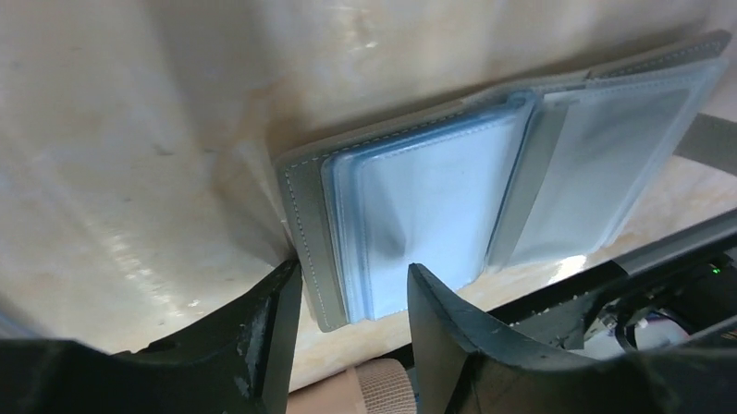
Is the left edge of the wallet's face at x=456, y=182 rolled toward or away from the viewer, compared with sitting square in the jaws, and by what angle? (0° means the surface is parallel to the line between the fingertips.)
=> Toward the viewer by 16°.
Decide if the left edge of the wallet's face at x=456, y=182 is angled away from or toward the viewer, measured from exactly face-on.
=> Toward the viewer.
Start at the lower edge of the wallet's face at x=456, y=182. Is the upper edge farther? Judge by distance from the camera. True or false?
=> False.
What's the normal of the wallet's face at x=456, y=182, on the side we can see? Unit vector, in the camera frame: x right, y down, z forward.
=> [0.30, 0.65, -0.70]
